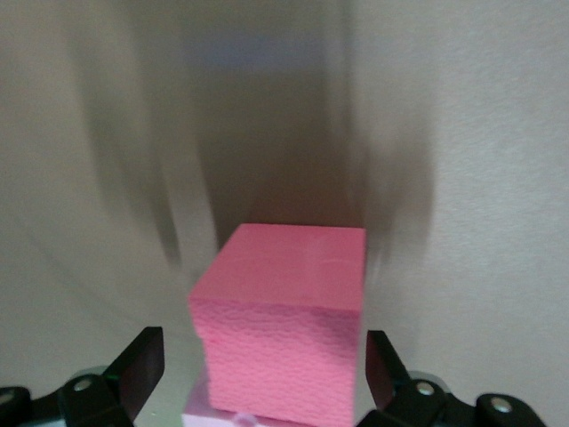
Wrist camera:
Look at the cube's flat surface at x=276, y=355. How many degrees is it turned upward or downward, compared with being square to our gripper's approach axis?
Down by 20°.

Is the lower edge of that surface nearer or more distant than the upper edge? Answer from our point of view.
More distant.

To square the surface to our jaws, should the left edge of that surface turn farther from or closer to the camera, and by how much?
Turn it closer to the camera by 14°.

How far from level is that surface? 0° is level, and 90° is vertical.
1°.

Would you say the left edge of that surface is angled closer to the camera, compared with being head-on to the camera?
No.

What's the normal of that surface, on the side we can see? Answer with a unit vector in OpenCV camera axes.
x=-0.25, y=0.40, z=-0.88

